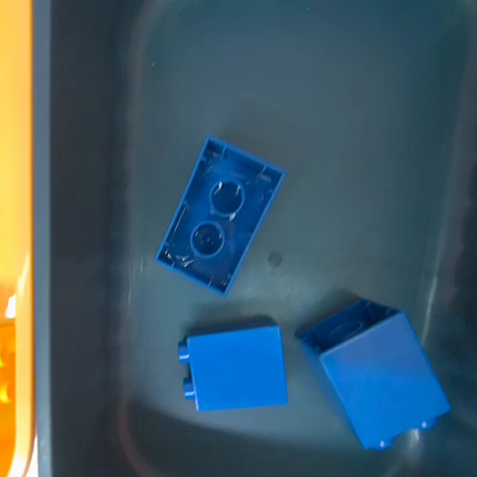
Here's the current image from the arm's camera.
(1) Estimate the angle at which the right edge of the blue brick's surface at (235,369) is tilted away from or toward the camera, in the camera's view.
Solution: away by 4°
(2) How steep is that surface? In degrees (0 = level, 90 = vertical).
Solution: 2°
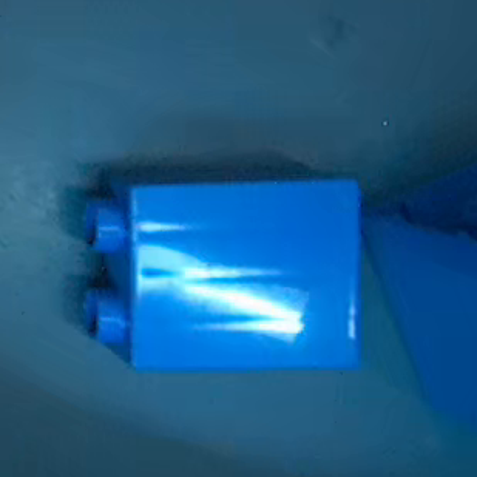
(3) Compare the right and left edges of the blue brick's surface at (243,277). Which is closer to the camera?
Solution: left
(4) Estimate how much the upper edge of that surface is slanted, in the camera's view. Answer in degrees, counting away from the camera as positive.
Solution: -11
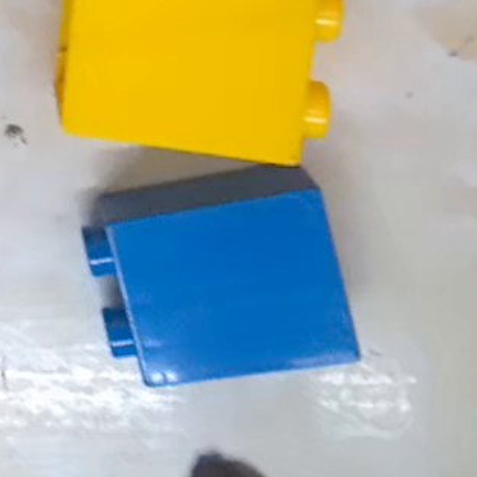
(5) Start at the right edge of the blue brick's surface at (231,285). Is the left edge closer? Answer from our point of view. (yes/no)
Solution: yes
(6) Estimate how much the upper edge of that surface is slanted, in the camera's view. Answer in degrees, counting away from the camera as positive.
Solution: -21
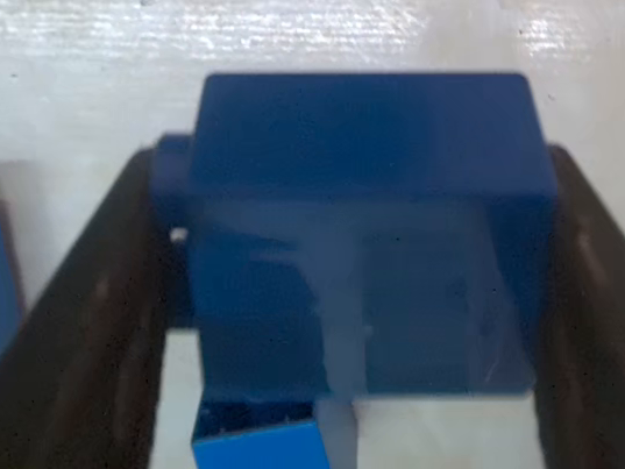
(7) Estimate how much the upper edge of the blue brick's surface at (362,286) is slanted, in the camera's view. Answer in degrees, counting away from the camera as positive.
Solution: -51
